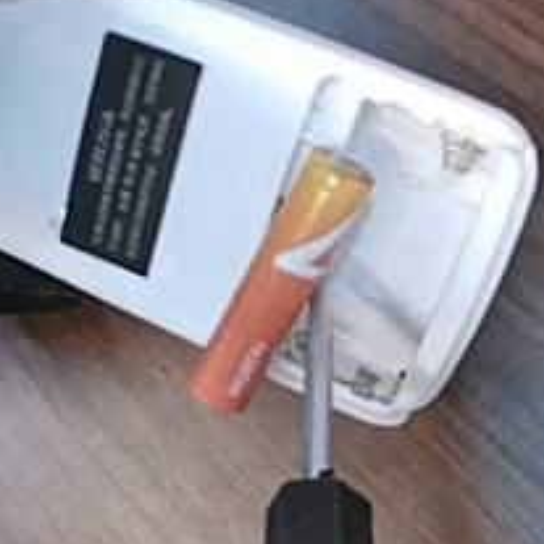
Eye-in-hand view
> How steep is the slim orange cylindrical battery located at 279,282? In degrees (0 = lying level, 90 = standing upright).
17 deg
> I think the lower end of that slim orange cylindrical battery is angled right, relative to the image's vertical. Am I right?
no
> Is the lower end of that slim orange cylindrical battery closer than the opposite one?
no
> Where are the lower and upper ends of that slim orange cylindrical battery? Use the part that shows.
210,406 and 348,159
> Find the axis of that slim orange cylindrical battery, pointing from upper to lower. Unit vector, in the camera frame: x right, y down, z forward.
x=-0.46, y=0.83, z=0.30
